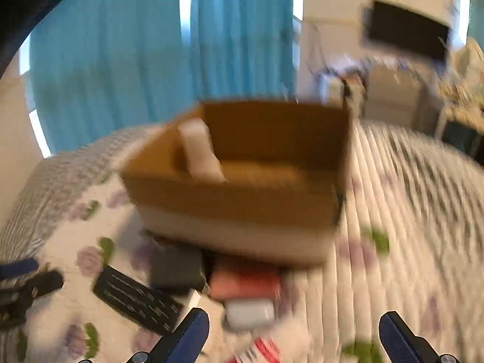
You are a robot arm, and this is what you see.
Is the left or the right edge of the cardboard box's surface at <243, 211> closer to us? Right.
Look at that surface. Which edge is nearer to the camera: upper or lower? Upper.
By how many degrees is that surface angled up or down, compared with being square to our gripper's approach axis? 37 degrees down.
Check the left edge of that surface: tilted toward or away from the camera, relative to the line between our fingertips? Away.
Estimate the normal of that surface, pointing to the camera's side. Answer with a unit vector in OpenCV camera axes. (-0.35, 0.58, -0.74)
